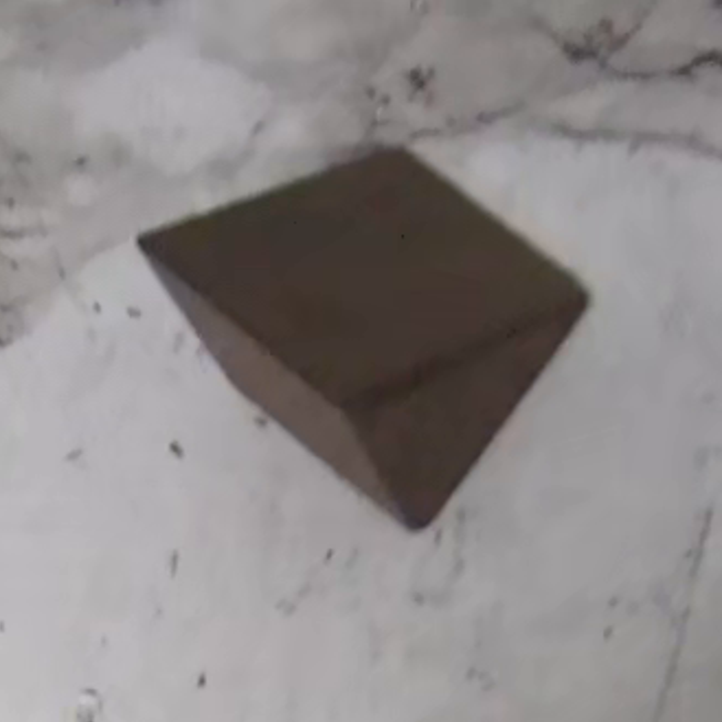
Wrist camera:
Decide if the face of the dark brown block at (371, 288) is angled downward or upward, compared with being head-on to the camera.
up
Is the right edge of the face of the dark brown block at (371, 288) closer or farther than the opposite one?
farther
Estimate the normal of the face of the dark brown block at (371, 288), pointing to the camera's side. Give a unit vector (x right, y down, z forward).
(0.24, -0.84, -0.49)
